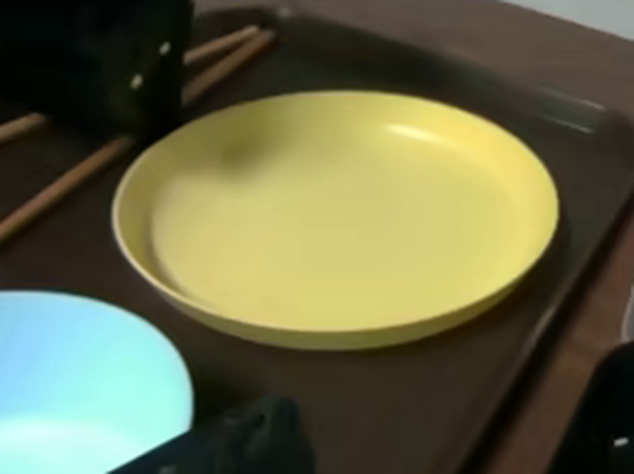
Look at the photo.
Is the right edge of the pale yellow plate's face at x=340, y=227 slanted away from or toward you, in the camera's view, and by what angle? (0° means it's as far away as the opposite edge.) toward by 3 degrees
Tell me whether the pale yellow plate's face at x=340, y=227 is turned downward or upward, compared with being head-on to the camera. up
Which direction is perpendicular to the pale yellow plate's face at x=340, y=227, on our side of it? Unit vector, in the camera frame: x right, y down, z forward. (-0.05, -0.79, -0.62)
